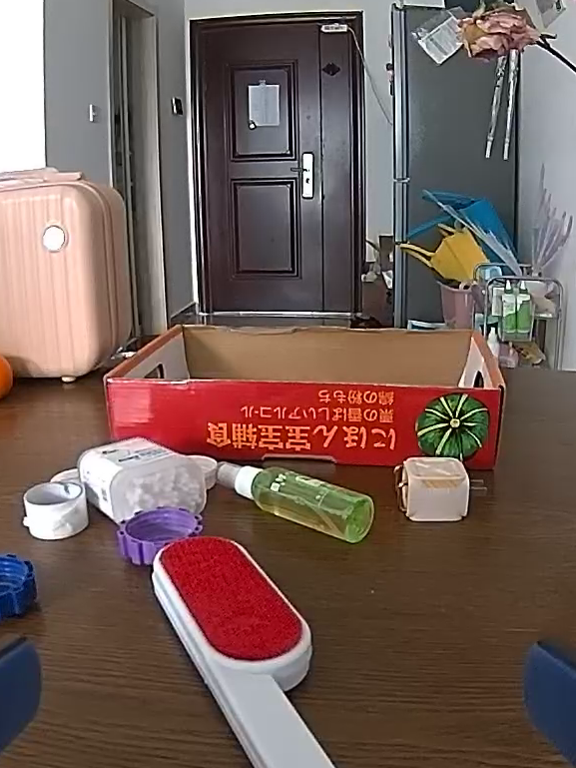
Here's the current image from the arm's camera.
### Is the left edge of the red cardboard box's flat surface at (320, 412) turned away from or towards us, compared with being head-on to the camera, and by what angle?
away from us by 6 deg

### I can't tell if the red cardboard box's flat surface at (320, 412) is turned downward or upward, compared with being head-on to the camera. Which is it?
downward

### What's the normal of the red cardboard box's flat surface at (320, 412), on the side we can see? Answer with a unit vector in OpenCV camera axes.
[-0.13, 0.33, -0.94]

